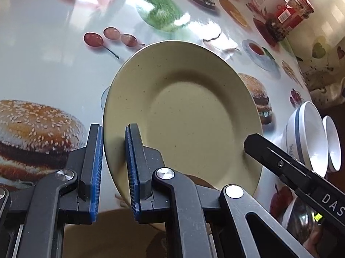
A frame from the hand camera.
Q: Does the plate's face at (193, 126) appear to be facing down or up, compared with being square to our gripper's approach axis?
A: Up
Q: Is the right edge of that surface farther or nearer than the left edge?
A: Farther
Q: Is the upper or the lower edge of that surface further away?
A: Upper
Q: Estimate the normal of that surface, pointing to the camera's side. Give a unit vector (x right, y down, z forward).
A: [0.54, -0.19, -0.82]
